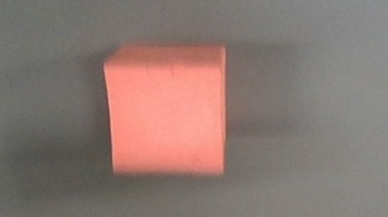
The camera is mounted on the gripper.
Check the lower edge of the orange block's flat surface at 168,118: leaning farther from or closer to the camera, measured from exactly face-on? Farther from the camera.
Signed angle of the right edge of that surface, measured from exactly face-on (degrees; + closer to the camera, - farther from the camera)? 6
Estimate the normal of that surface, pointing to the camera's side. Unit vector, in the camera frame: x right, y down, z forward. (-0.06, 0.26, -0.96)
